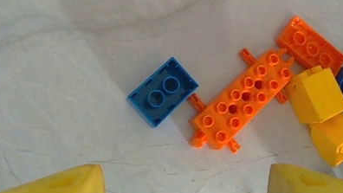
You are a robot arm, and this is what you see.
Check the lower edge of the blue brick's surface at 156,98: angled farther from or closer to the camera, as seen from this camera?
Closer.
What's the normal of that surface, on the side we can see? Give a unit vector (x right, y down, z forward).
[0.09, -0.19, -0.98]
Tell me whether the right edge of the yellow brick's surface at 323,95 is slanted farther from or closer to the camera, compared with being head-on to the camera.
Farther.
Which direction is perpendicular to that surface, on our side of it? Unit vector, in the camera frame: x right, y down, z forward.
[0.19, -0.13, -0.97]
